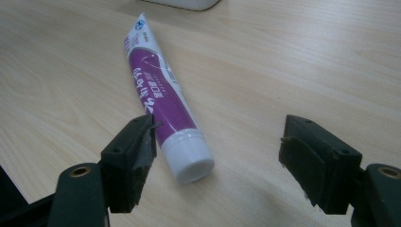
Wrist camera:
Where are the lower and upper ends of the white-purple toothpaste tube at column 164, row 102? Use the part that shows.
column 198, row 179 and column 127, row 18
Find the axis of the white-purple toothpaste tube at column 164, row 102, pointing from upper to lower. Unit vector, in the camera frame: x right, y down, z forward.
(0.39, 0.69, -0.61)
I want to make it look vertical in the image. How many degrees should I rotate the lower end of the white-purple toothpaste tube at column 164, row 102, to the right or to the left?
turn it left by 24°
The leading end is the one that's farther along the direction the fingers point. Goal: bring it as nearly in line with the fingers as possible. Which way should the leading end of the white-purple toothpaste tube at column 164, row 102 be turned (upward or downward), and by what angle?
turn it down by 30°
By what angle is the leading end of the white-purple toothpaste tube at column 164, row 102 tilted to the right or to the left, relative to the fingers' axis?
left by 26°
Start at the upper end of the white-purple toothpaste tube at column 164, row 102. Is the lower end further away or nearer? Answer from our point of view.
nearer
